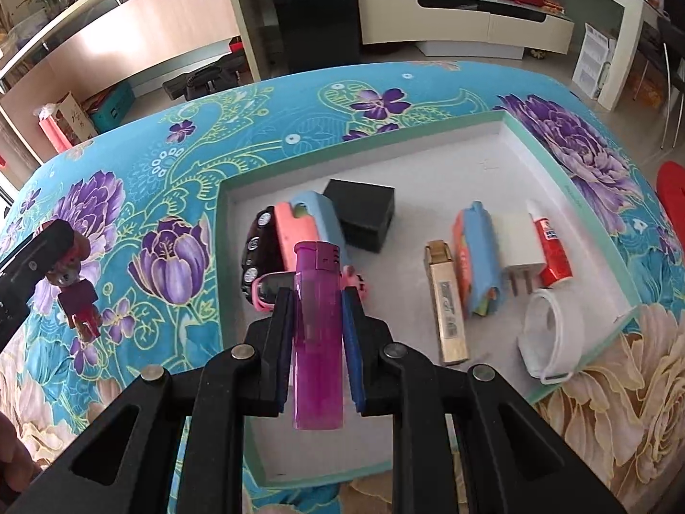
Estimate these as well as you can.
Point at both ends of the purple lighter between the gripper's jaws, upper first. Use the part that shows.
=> [316, 241] and [319, 430]
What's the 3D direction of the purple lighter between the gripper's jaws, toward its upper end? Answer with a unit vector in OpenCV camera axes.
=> [-0.04, -0.96, 0.28]
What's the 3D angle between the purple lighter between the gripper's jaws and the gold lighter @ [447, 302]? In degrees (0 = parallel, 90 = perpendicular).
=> 11°
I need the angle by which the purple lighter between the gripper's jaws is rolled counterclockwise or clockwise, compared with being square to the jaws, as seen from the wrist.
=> counterclockwise by 1°
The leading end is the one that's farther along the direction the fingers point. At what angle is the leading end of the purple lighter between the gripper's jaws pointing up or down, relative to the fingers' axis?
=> up by 52°
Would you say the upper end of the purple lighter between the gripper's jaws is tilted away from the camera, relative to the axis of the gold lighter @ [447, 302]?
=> no
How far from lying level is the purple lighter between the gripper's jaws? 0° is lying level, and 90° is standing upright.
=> 11°
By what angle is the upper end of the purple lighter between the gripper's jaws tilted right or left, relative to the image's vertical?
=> left by 1°
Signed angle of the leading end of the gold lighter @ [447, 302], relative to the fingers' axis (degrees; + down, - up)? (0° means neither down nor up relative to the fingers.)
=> -40
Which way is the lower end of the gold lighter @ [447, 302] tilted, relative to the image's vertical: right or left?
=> right
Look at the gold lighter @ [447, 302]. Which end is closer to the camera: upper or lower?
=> the lower end
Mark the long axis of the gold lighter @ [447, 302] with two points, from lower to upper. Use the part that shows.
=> [455, 364] and [435, 240]
